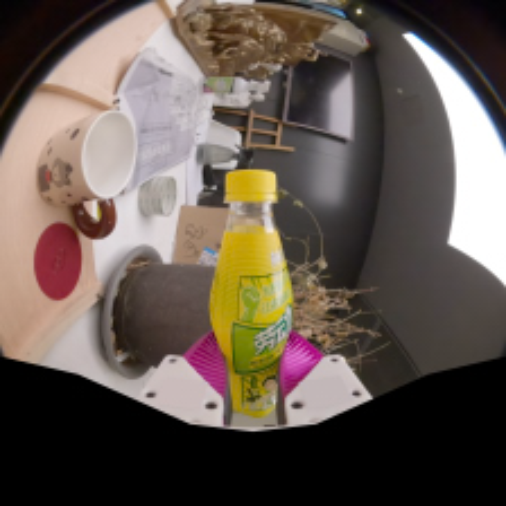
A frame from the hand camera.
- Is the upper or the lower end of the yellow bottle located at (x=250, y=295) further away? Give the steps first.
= Ends: lower (x=250, y=416); upper (x=252, y=170)
Axis, upper to lower (right, down, forward): [-0.01, 0.99, 0.10]
Result: Lower
